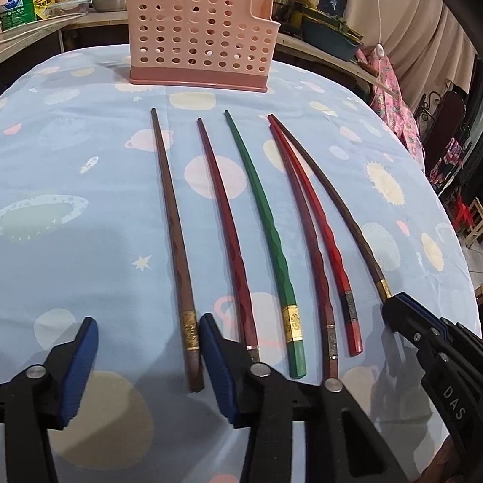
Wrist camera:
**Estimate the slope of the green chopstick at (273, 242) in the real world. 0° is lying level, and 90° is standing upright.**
0 degrees

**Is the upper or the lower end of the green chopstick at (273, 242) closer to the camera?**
Lower

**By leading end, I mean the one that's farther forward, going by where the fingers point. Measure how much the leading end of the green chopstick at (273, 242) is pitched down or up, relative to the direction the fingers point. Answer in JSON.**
{"direction": "up", "degrees": 44}

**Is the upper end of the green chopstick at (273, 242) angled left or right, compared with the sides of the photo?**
Left

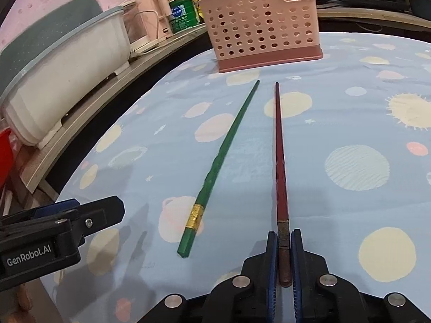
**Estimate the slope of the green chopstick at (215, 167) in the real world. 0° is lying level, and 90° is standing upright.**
0 degrees

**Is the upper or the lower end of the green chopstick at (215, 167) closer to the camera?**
Lower

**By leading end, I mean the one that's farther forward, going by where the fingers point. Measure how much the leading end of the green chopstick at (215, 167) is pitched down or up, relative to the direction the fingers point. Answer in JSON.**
{"direction": "up", "degrees": 37}

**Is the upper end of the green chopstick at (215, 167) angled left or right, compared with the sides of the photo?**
Right

